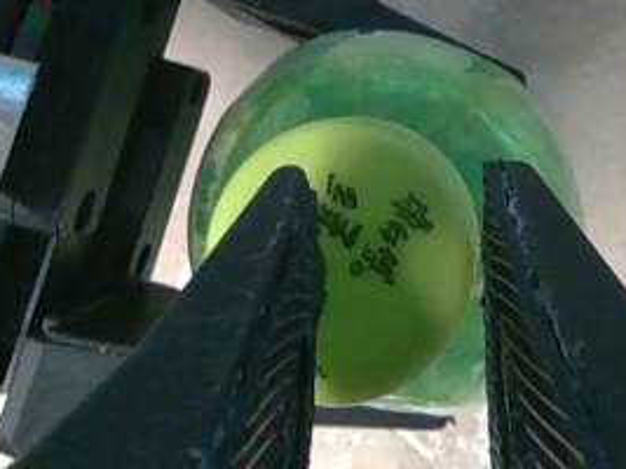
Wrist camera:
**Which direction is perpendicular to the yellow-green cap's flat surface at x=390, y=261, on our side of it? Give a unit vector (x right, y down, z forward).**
[-0.10, 0.11, -0.99]

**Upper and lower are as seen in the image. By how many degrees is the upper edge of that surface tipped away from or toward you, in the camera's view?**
8 degrees toward

